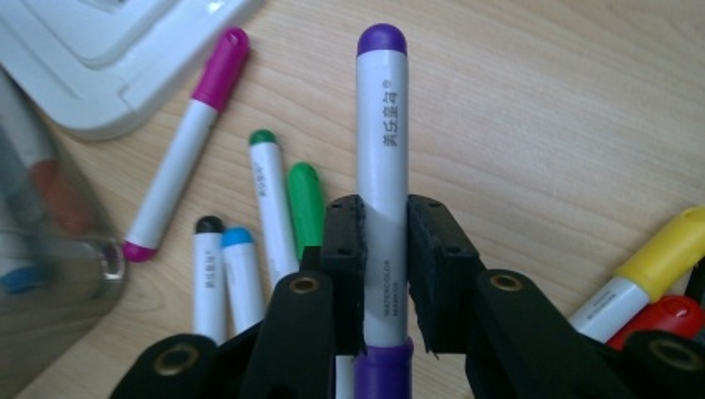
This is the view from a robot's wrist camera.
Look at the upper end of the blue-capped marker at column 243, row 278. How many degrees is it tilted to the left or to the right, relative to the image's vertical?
Left by 9°.
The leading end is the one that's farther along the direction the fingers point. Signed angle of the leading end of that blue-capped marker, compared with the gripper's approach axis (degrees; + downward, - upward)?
-59
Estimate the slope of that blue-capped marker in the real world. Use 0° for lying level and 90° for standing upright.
0°.
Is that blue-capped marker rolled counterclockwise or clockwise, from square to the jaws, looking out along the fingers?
CCW.
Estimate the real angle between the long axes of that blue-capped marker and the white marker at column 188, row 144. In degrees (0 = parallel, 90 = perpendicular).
36°.
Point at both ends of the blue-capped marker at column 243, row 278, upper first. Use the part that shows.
column 235, row 228 and column 251, row 330
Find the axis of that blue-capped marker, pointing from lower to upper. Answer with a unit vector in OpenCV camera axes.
(-0.22, -0.95, 0.21)
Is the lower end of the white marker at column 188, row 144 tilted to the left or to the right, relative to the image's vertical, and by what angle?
Left by 26°.
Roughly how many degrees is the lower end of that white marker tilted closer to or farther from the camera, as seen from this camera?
Closer by 3°.
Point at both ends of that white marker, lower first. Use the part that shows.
column 132, row 261 and column 242, row 31
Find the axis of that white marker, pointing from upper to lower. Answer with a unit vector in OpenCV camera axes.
(-0.39, 0.91, -0.09)
